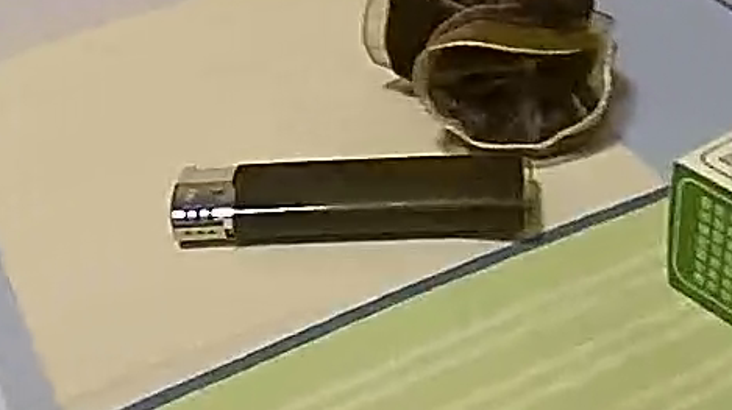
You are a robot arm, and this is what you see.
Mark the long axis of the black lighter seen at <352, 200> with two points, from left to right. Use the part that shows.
<168, 208> and <536, 197>
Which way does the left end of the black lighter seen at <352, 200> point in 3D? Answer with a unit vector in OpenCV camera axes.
x=-1.00, y=0.03, z=0.10
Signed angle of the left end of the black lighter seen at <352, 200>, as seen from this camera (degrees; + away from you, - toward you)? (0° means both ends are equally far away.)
6
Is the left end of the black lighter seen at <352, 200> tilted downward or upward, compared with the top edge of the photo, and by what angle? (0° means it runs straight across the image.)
Down by 2°
